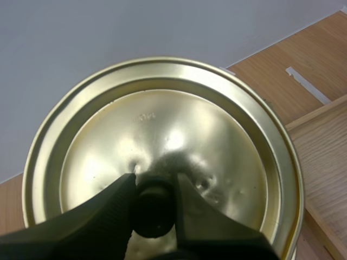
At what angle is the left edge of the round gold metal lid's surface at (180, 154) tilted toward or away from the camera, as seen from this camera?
1° away from the camera.
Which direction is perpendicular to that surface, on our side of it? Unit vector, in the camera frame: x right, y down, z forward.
[-0.06, -0.03, -1.00]
